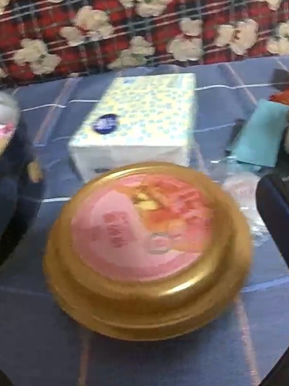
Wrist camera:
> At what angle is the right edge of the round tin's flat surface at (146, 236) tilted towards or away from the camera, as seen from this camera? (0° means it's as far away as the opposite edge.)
towards by 8 degrees
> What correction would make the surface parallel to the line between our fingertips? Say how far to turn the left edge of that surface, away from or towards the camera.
turn it towards the camera by 9 degrees
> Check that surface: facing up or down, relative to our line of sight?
up
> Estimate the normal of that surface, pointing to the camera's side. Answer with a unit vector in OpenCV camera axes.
[-0.12, -0.68, -0.72]
